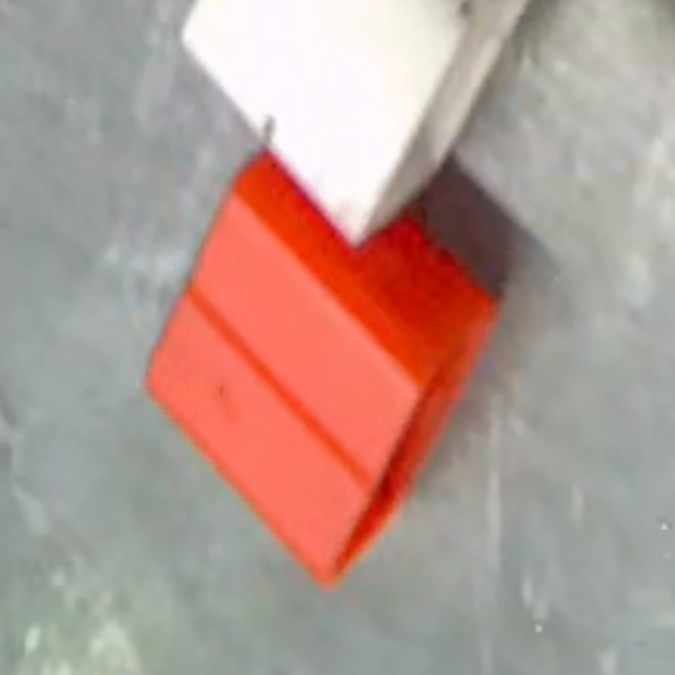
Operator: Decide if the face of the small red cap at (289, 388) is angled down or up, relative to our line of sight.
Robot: down
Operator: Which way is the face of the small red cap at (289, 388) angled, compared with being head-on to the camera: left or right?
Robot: left
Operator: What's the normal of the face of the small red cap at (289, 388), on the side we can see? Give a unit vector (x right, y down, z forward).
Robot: x=-0.59, y=0.42, z=-0.69
